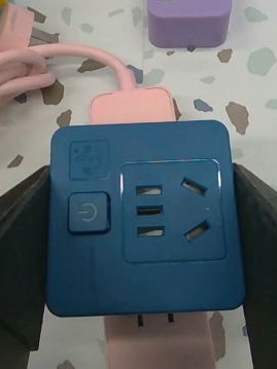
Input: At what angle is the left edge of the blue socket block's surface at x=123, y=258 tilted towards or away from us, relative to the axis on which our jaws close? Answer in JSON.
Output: {"direction": "away", "degrees": 2}
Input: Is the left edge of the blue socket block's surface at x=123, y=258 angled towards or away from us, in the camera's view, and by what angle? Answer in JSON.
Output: {"direction": "away", "degrees": 5}
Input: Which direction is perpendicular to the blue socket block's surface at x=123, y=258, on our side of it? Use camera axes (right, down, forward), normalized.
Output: [-0.06, -0.12, -0.99]
